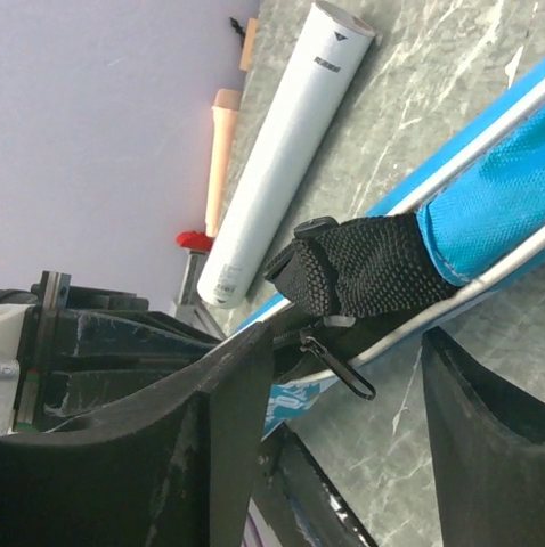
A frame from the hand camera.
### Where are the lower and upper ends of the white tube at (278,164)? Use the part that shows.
(213,305) and (348,13)

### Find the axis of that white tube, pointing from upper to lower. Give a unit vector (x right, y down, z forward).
x=-0.35, y=0.67, z=0.65

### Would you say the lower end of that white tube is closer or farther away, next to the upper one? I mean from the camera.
Farther away.

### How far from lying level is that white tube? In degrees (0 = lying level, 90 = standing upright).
1 degree.

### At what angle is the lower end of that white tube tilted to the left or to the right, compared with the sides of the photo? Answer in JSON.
{"direction": "left", "degrees": 25}

